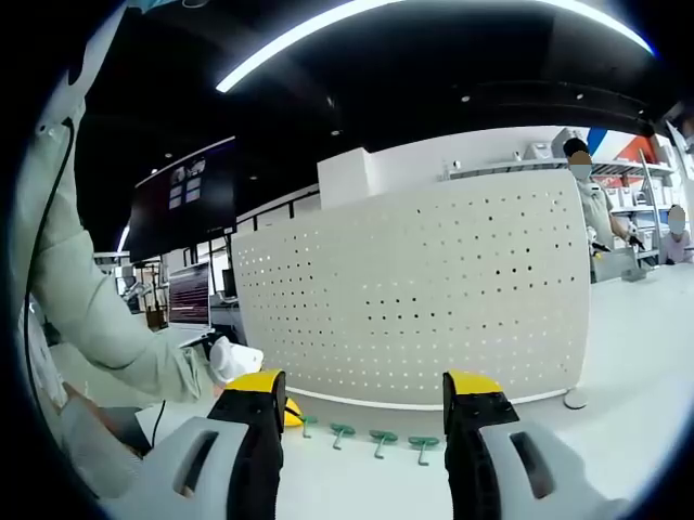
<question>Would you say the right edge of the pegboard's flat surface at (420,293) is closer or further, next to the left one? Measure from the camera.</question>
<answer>Closer</answer>
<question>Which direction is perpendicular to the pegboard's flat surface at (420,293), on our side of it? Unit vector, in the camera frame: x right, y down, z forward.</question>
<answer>[-0.45, 0.04, -0.89]</answer>
